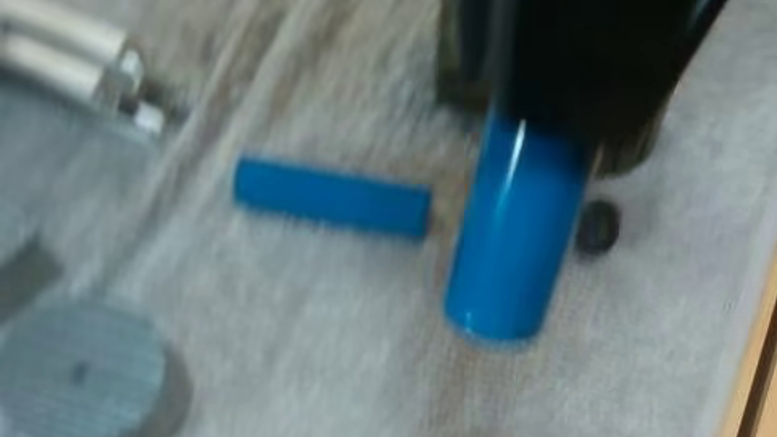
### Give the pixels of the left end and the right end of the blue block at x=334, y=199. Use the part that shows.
x=234, y=181 and x=430, y=216

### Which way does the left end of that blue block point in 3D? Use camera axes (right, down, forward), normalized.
[-0.98, -0.16, 0.12]

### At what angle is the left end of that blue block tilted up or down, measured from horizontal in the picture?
up by 10°

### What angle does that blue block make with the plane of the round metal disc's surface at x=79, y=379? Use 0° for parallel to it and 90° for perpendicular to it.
1°

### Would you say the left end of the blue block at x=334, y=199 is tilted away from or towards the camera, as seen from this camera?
away

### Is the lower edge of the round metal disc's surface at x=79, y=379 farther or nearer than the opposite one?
nearer

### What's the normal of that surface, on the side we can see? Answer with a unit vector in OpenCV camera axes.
[-0.07, -0.42, -0.91]

